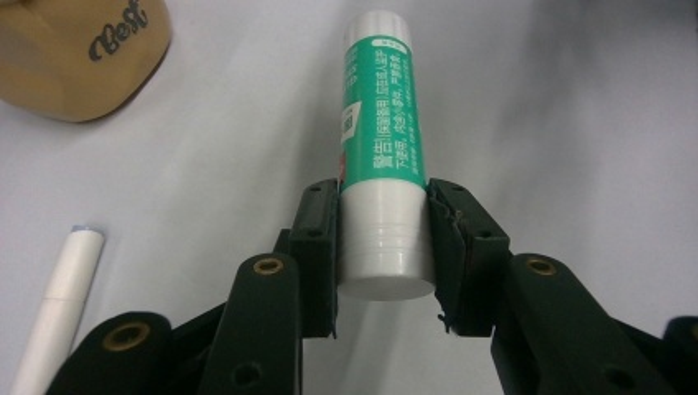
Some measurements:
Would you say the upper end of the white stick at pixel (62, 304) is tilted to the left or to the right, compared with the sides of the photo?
to the right
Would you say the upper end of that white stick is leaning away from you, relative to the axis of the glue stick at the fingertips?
no
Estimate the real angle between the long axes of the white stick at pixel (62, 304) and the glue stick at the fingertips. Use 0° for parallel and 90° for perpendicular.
9°
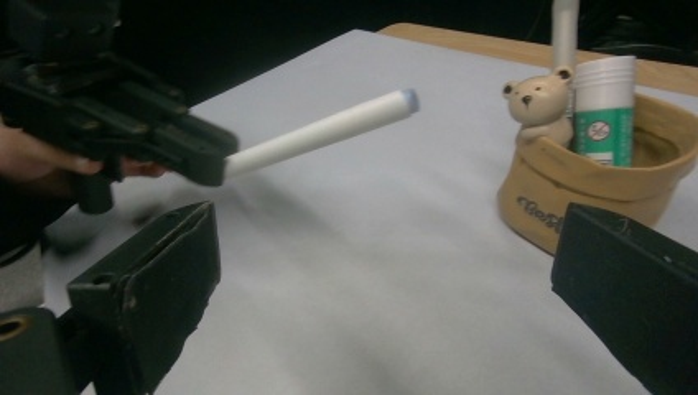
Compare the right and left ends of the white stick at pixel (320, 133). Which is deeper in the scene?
the left end
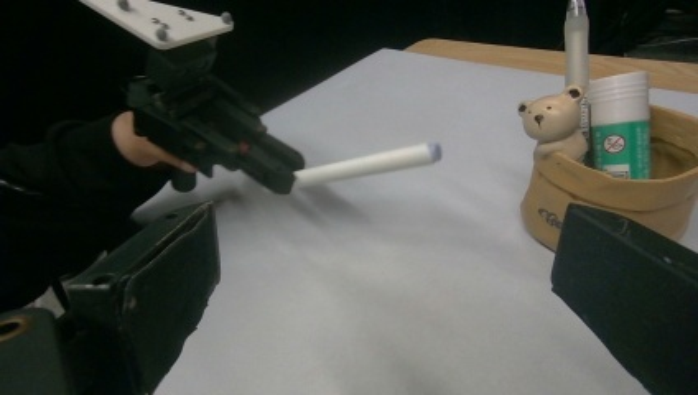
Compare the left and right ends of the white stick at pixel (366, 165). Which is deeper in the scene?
the left end
